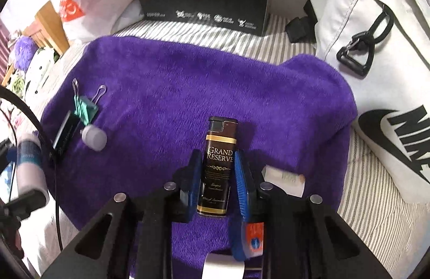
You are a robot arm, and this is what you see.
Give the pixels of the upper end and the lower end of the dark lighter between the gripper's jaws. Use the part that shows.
(223, 117) and (210, 217)
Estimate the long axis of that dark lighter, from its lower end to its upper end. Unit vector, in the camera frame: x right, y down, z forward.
[0.12, -0.98, 0.13]
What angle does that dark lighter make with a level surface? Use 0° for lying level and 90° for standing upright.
8 degrees
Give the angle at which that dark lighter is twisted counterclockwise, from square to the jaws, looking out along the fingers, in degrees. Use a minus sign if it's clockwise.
-8
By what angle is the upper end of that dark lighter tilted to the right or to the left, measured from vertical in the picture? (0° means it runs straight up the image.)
right by 7 degrees
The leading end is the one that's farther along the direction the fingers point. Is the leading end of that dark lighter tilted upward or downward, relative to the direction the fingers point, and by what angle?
up by 58 degrees
